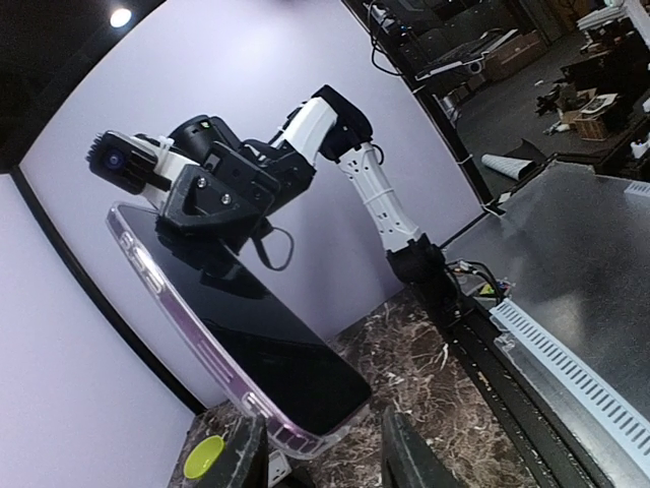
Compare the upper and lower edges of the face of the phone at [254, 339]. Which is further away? the upper edge
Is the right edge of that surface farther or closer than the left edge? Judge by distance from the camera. farther
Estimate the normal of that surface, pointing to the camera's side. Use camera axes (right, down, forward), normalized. x=0.57, y=-0.81, z=-0.10
